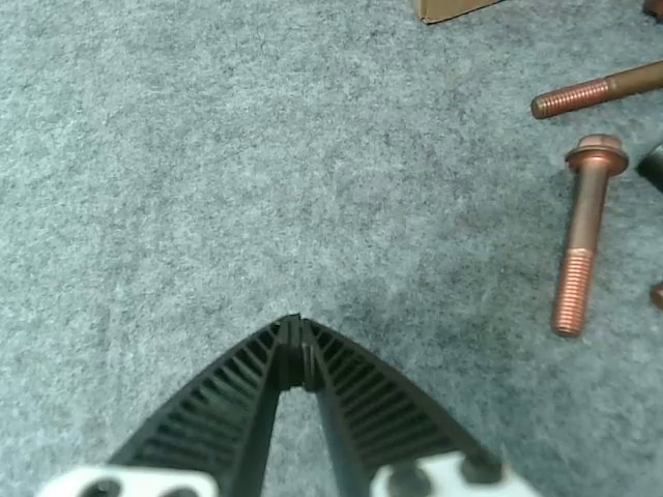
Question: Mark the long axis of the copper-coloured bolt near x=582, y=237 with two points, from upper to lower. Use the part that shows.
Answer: x=600, y=135 and x=564, y=336

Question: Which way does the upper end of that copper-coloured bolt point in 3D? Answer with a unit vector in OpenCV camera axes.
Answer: [0.30, -0.92, 0.26]

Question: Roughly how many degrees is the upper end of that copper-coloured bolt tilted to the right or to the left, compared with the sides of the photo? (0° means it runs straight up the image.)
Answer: to the right by 10°

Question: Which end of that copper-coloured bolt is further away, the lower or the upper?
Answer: the upper end

